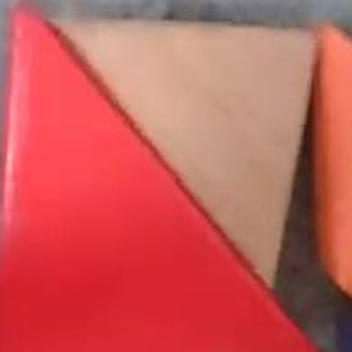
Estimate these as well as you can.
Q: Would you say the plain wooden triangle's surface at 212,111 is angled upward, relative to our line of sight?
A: No.
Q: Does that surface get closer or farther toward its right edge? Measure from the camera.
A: Farther.
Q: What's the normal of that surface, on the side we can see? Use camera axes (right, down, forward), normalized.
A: (0.14, 0.25, -0.96)
